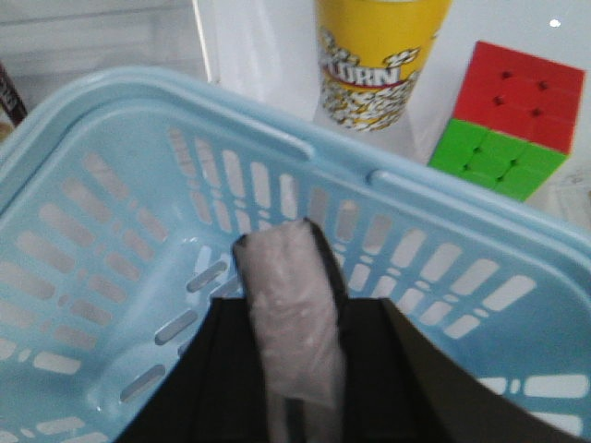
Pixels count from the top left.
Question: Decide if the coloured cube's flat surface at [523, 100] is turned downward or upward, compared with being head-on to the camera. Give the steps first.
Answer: Normal (right, down, forward): [0.01, -0.40, -0.92]
Result: up

